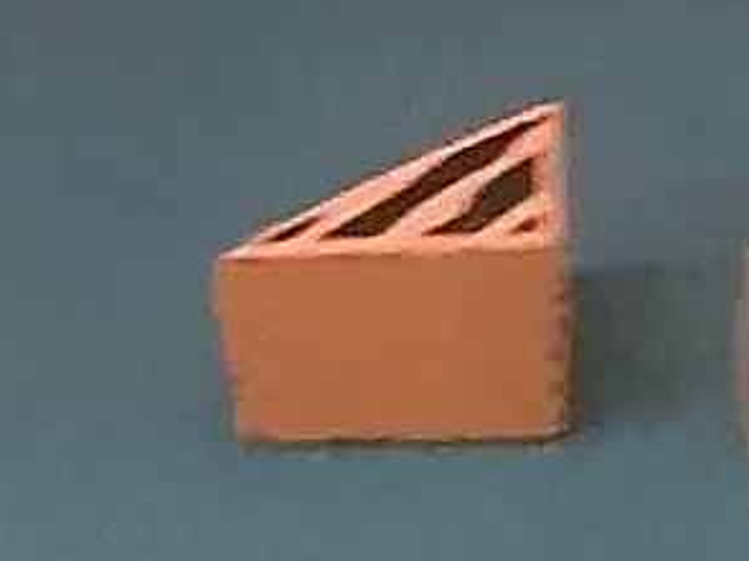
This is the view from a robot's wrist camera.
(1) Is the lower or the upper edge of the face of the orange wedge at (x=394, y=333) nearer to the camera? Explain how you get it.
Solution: Normal (right, down, forward): [-0.09, 0.51, -0.85]
Result: Upper.
